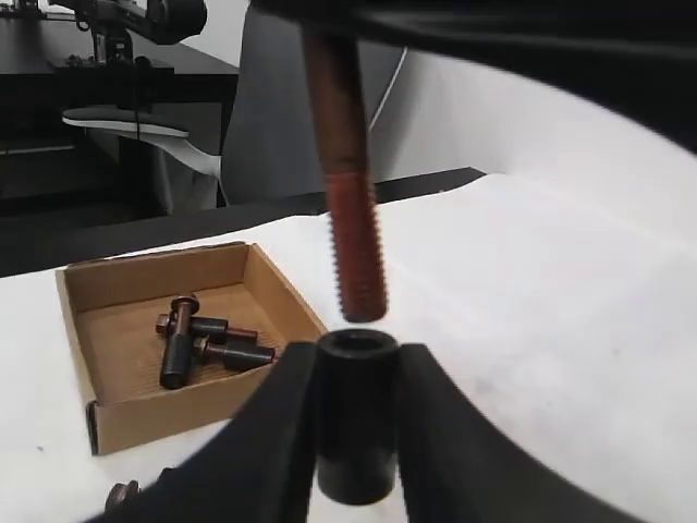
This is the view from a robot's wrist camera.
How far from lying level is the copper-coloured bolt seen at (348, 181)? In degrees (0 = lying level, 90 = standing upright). 67°
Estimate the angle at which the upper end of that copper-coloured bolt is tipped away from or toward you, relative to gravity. Away by 17°
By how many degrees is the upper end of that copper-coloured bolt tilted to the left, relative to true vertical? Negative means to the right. 16
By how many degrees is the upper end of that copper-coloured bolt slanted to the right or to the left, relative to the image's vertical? Left by 8°
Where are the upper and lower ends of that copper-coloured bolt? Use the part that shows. (328, 29) and (366, 322)
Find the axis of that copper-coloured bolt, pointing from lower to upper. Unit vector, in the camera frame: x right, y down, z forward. (-0.13, -0.97, -0.19)
